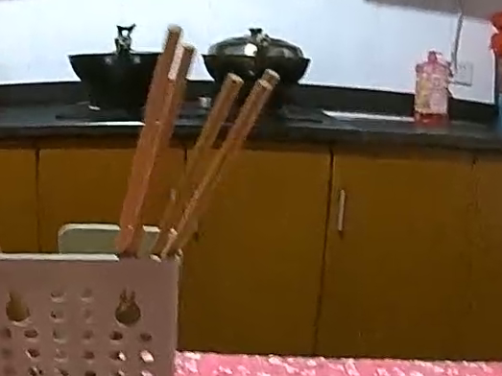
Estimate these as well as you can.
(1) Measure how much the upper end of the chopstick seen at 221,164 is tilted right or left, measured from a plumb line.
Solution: 25° right
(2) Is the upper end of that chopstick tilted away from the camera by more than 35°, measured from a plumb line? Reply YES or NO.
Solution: NO
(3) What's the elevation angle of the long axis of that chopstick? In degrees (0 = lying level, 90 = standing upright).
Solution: 60°
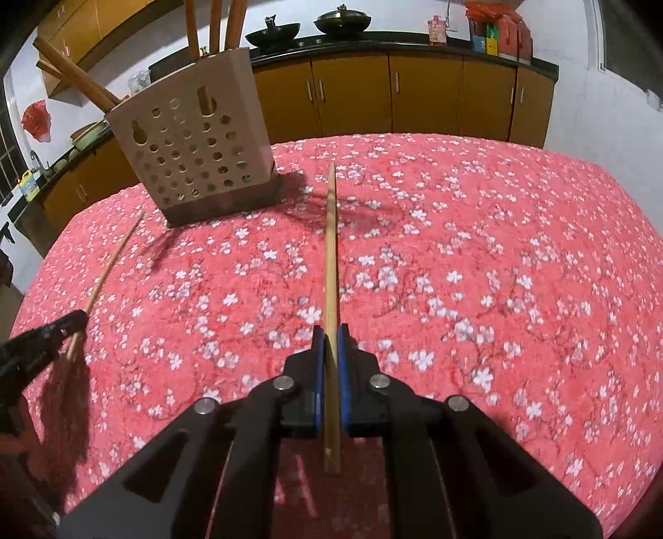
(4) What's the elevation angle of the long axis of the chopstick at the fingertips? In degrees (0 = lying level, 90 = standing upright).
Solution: 2°
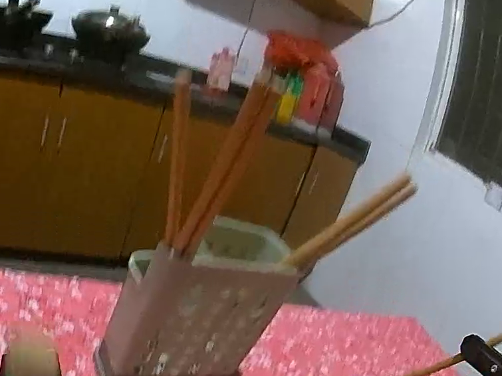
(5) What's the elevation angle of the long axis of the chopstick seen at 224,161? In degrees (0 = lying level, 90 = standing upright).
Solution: 65°
